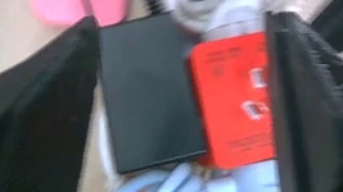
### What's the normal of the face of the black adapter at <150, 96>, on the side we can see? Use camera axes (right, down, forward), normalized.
[0.06, -0.12, -0.99]

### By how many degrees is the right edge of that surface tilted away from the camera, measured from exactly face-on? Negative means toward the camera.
1

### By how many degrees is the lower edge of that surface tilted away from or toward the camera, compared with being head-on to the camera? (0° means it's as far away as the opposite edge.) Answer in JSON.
{"direction": "toward", "degrees": 7}

